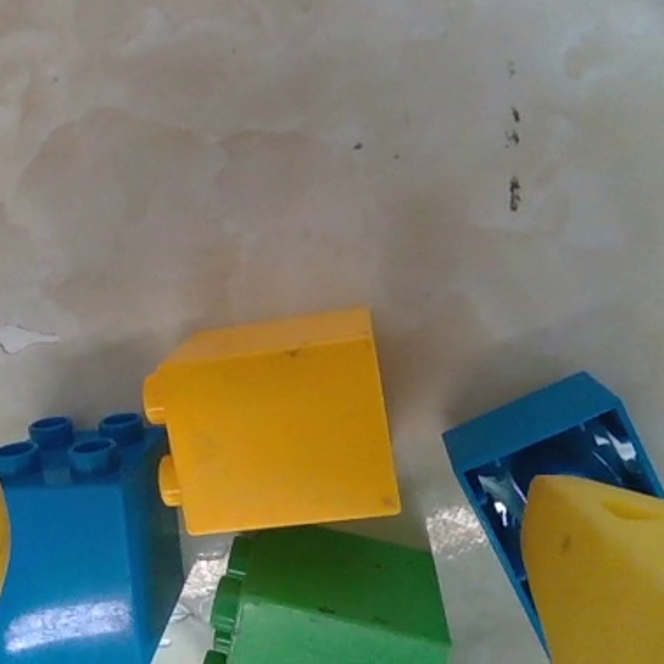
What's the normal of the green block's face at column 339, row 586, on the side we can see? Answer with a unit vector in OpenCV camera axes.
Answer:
(0.19, -0.96, -0.21)
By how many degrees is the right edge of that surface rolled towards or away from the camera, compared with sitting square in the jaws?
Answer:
away by 10°
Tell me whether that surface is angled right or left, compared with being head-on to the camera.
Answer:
right
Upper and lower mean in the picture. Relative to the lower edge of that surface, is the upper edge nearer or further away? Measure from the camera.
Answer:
further away
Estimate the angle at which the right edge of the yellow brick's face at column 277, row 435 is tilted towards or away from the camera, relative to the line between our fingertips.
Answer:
towards by 7°
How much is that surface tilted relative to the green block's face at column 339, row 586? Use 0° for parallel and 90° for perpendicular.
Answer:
89°
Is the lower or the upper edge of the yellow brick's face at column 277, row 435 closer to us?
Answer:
upper
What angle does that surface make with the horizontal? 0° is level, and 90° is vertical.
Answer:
1°
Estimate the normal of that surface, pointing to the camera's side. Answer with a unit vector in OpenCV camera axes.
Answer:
(-0.02, 0.20, -0.98)
